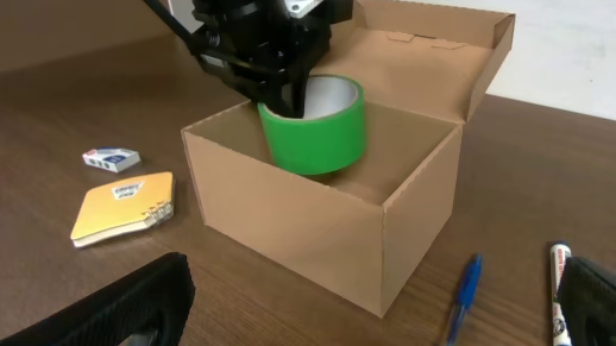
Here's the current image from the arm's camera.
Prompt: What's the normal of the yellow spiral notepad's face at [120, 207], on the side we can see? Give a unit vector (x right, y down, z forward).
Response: [-0.12, -0.82, -0.57]

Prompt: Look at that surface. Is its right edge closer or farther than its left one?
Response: closer

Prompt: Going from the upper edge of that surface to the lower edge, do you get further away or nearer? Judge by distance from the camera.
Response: nearer

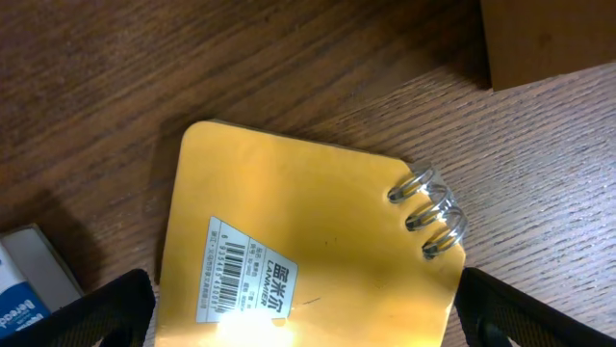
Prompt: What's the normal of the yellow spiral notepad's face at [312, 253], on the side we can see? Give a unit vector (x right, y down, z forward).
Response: [-0.06, 0.08, -1.00]

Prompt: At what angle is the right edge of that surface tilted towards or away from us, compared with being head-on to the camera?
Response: towards us by 3°

